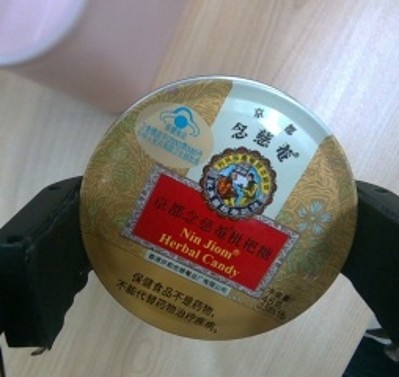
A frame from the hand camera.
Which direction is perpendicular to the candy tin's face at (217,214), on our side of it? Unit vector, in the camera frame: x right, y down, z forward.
[0.02, 0.25, -0.97]
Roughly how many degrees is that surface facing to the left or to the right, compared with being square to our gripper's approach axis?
2 deg to the left
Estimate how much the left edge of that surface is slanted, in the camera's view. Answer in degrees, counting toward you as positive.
4
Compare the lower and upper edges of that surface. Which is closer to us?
The upper edge
